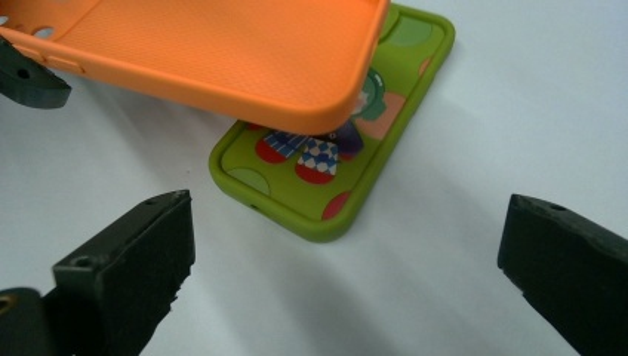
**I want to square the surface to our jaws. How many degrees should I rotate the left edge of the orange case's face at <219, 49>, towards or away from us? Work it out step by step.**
Normal (right, down, forward): (-0.02, -0.49, -0.87)
Line between the fingertips: (1.00, 0.01, 0.01)
Result: Turn it towards us by 2°

